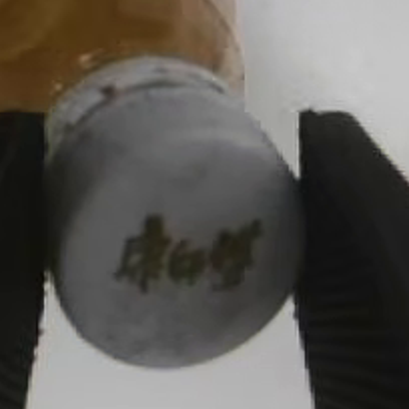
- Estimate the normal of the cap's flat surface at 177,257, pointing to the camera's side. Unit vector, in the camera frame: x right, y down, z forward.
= x=0.27, y=0.42, z=-0.87
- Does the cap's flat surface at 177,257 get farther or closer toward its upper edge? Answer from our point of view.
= closer
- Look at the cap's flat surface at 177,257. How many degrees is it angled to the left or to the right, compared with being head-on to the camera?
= 16° to the right
